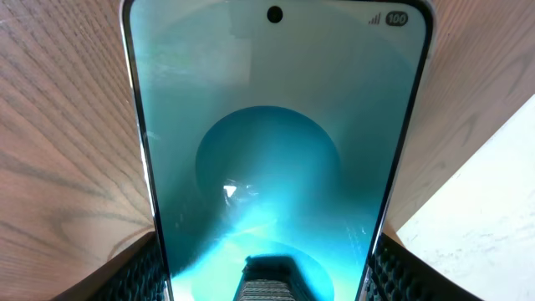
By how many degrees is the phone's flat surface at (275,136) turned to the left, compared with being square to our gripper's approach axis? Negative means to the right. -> 2
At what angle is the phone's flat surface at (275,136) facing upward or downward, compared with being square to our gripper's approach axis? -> 0°
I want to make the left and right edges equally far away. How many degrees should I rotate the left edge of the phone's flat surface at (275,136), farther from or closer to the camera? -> turn it 2° closer to the camera
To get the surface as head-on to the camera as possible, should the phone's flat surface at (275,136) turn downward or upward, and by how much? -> turn it 23° upward
